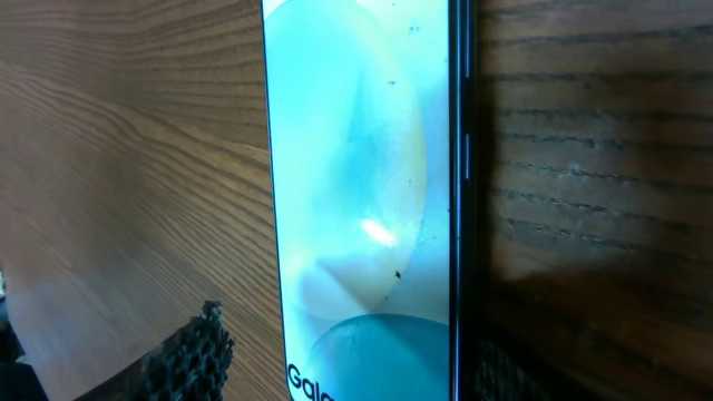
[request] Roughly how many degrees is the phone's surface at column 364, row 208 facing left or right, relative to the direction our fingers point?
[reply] left by 38°
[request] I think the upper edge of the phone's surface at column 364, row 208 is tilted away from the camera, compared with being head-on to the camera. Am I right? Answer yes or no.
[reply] no
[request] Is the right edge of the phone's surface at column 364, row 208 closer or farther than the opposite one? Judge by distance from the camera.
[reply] closer
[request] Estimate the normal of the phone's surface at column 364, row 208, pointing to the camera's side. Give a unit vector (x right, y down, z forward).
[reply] (-0.61, 0.16, -0.78)
